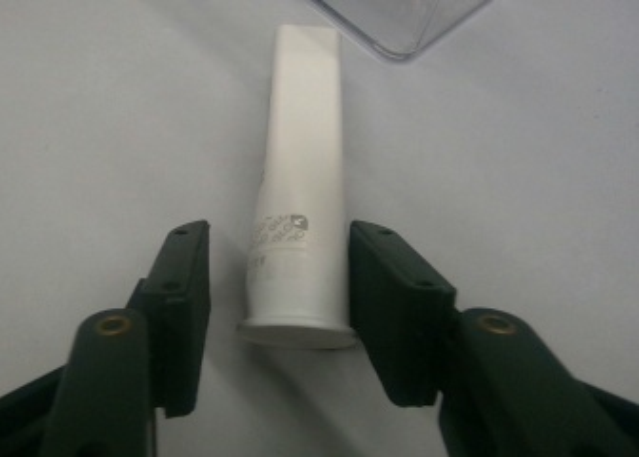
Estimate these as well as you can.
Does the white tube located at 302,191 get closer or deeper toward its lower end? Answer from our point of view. Closer.
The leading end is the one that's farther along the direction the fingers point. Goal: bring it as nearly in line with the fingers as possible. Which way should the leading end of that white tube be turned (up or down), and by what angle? Turn it down by 46 degrees.
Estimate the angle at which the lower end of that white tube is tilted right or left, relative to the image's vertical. Left by 2 degrees.
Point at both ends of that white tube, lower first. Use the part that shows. 297,348 and 306,25
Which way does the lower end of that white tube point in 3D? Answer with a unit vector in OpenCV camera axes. x=-0.01, y=0.89, z=-0.45
